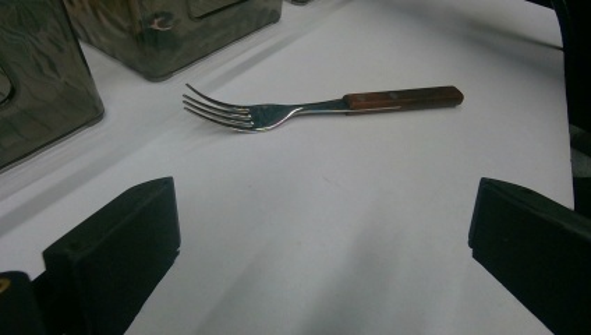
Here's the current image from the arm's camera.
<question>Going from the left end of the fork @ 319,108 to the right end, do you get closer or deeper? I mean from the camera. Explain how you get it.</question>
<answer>Ends: right 463,93; left 186,123
Axis, left to right (right, down, forward): [0.96, -0.15, 0.24]
Result: Deeper</answer>
